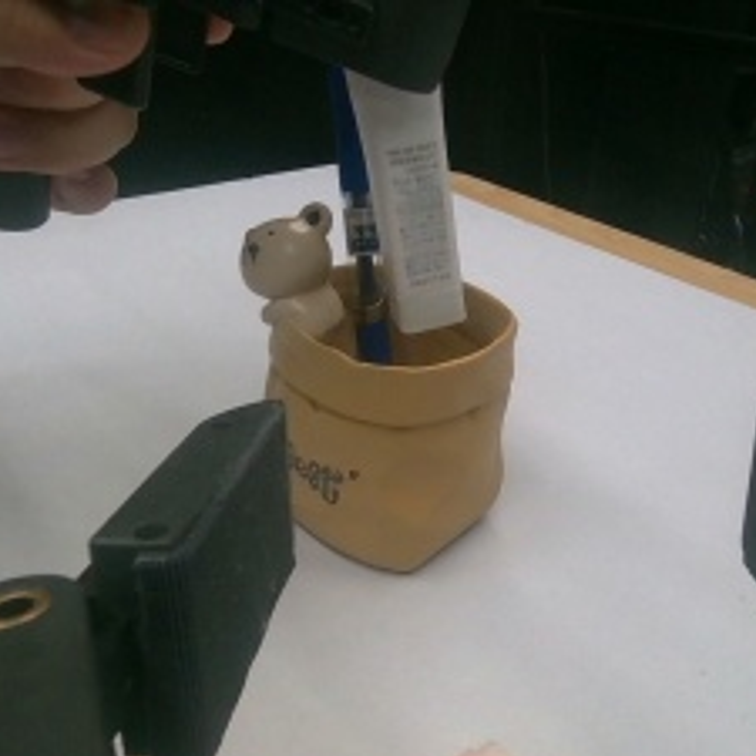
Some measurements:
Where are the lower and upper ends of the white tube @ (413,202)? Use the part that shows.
(432,329) and (392,63)
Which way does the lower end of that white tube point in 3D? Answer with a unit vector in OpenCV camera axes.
[0.17, 0.87, 0.46]
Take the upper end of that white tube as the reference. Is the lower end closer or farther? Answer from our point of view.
farther
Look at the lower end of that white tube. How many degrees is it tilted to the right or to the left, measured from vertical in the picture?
to the right by 9 degrees
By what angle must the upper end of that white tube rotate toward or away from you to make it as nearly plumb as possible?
turn it toward me by 3 degrees
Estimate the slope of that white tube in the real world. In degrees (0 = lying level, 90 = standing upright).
79 degrees
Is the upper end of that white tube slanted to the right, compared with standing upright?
no
